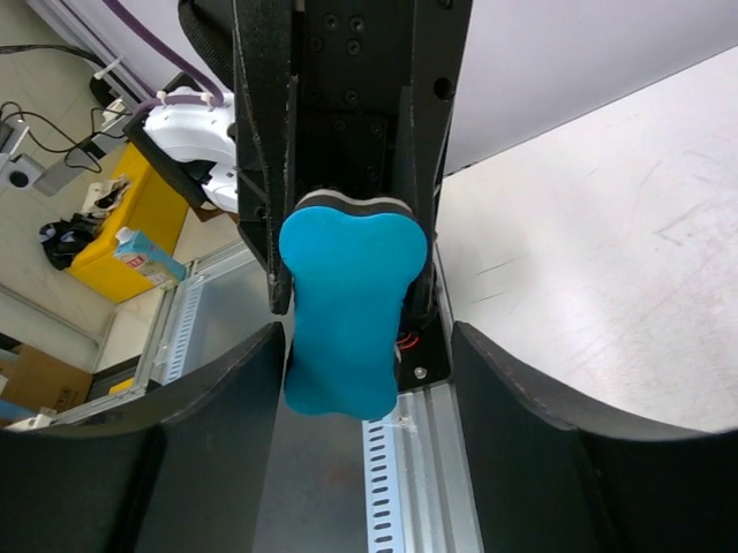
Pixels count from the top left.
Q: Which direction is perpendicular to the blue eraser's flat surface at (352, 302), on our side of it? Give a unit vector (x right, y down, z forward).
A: (0.05, 0.43, -0.90)
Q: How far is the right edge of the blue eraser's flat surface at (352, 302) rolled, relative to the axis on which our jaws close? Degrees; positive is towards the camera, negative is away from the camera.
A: -3
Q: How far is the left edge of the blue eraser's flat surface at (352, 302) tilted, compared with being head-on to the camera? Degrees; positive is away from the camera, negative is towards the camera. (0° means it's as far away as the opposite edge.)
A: -1
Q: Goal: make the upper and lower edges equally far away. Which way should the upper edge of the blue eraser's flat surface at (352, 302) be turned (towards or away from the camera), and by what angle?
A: turn it 28° away from the camera
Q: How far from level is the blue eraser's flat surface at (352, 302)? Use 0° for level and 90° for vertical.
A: 71°
